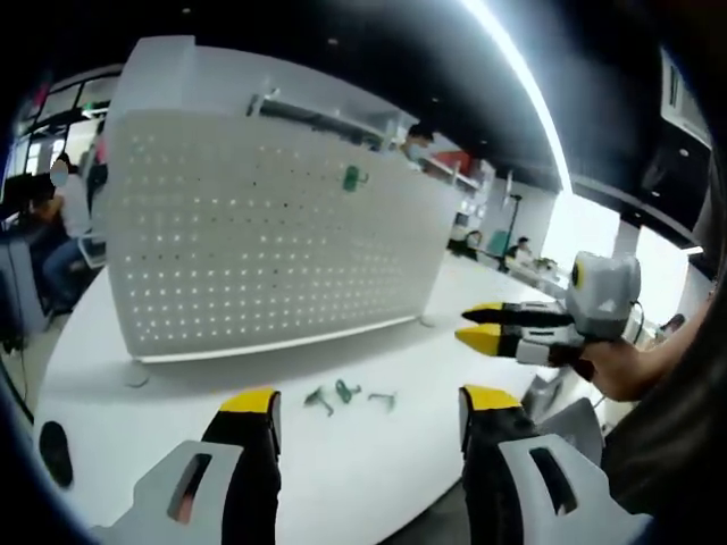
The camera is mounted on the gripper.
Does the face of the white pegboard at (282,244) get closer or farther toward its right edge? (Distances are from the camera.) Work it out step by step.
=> Normal (right, down, forward): x=0.60, y=0.38, z=-0.71
Result: Farther
